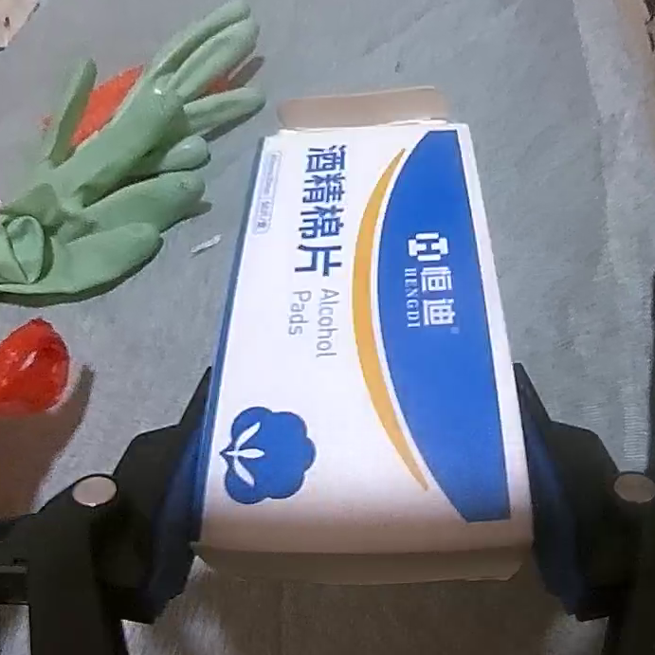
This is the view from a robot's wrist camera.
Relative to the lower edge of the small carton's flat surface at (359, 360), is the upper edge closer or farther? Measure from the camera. farther
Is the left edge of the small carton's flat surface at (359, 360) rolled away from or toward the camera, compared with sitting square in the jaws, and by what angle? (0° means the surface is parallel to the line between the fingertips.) 5° away
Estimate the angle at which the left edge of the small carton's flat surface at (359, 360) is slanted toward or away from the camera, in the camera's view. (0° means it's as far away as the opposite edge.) 6° away
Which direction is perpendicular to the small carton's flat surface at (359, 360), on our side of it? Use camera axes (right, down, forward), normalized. (-0.14, -0.52, -0.84)
